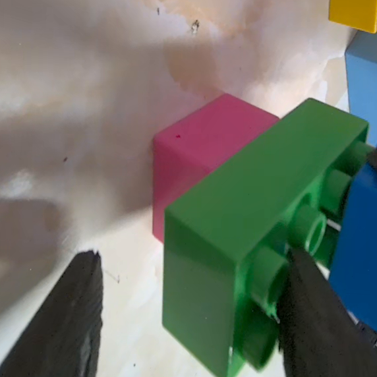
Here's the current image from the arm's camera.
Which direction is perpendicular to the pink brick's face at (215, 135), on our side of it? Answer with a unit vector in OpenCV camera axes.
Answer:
[0.03, -0.76, -0.65]
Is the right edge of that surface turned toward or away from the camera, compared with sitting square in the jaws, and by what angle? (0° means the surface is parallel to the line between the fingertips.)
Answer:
Away by 1 deg.
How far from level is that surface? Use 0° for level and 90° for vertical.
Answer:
89 deg.
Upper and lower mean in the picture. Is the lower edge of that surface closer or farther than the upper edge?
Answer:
Closer.
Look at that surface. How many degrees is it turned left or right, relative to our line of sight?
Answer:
Right by 5 deg.
